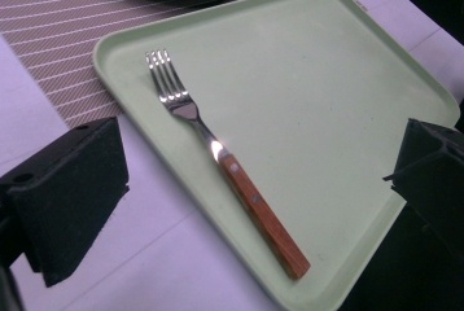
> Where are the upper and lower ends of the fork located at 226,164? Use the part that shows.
146,54 and 306,273
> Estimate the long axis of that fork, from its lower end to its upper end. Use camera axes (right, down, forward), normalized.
(-0.57, -0.77, 0.27)
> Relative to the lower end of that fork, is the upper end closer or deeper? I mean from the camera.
deeper
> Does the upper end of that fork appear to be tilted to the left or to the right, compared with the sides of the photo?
left
